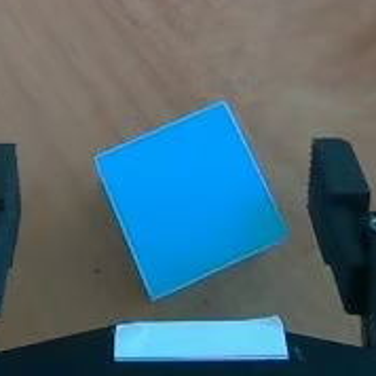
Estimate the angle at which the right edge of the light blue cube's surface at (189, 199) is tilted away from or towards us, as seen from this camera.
Away by 2 deg.
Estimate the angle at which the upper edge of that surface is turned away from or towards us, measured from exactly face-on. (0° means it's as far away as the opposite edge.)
Away by 7 deg.
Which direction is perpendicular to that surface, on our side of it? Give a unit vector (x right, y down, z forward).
[0.04, -0.14, -0.99]
